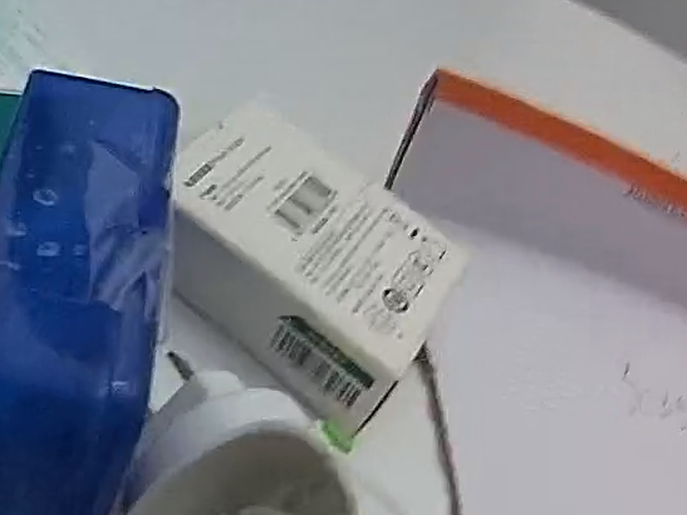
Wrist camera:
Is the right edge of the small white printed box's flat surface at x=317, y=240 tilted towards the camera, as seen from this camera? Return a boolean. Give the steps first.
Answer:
Normal (right, down, forward): x=0.42, y=-0.69, z=-0.59
Result: False
